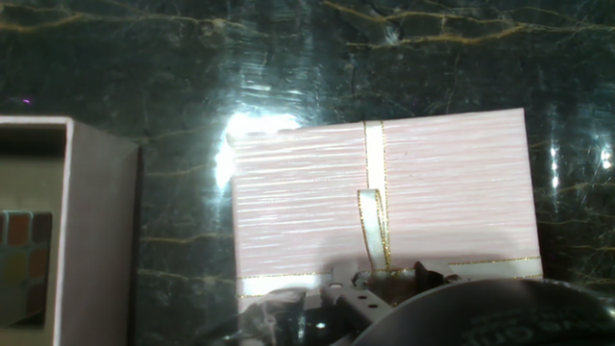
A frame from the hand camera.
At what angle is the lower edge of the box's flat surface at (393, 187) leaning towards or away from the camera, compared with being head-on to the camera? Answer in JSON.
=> {"direction": "towards", "degrees": 4}
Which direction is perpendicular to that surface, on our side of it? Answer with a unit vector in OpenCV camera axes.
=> [-0.04, -0.10, -0.99]
